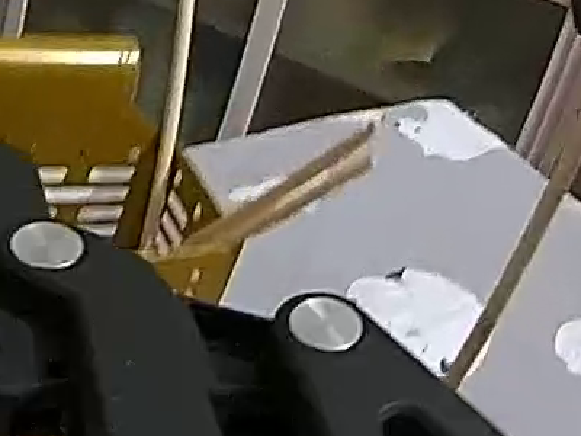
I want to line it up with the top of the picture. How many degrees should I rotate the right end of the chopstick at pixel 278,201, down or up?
Turn it 30 degrees down
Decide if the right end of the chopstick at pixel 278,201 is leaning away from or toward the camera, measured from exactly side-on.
Toward the camera
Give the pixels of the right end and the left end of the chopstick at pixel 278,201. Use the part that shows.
386,134 and 167,263
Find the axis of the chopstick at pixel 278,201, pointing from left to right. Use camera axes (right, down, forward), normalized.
[0.82, -0.45, -0.36]
